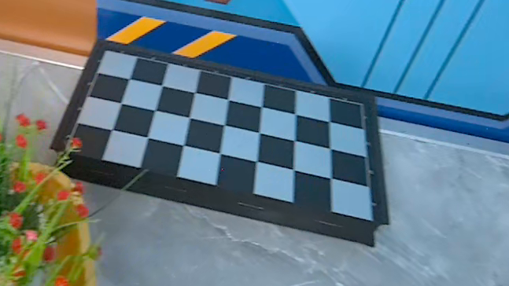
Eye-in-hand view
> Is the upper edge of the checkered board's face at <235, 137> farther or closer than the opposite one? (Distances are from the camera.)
Farther.
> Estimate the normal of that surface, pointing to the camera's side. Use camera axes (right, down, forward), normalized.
[0.21, -0.65, -0.73]
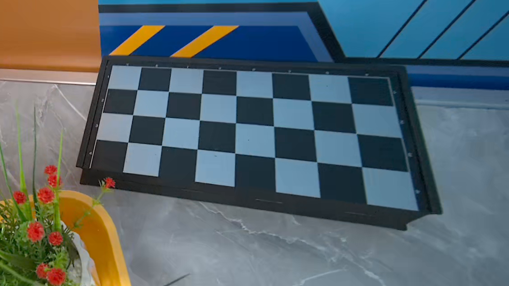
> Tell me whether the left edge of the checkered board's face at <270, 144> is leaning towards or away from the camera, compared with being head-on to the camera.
Towards.
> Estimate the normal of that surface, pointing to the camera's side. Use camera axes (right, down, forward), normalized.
[0.30, -0.57, -0.77]
